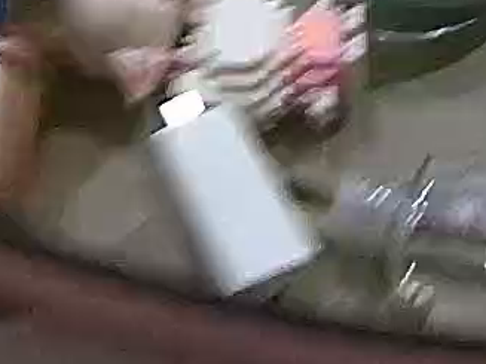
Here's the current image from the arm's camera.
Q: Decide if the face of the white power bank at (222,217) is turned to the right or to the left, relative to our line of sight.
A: to the left
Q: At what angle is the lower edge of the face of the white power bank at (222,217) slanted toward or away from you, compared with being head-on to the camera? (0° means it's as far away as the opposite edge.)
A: toward me by 27°
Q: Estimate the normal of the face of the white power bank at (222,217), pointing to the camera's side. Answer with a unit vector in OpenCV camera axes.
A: (-0.11, -0.48, -0.87)
